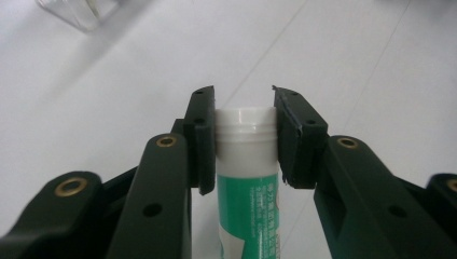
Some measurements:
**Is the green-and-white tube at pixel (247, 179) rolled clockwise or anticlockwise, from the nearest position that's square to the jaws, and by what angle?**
anticlockwise by 3°

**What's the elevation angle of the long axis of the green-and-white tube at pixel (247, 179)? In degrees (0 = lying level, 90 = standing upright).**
21°

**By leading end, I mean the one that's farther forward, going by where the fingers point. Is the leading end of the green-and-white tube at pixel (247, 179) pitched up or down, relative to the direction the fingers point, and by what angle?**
up by 75°

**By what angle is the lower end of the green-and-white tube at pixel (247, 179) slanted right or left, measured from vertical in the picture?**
right by 3°

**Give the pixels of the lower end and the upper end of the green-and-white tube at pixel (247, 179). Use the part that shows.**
(252, 258) and (244, 108)

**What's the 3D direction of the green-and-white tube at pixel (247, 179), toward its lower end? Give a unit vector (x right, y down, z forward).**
(0.06, 1.00, 0.04)

